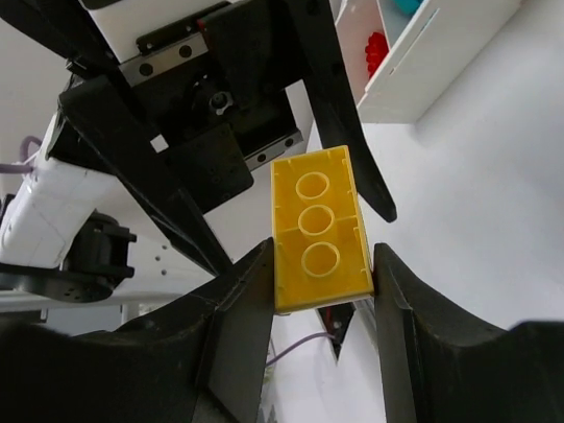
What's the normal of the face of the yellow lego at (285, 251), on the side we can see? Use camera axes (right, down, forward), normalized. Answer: [-0.28, -0.57, -0.77]
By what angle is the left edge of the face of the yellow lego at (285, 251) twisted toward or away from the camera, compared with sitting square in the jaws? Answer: away by 10 degrees
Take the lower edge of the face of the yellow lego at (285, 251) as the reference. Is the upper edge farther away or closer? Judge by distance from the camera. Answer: farther away
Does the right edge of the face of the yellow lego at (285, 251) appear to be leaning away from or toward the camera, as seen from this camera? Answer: toward
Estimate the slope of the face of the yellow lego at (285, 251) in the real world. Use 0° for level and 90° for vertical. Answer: 59 degrees
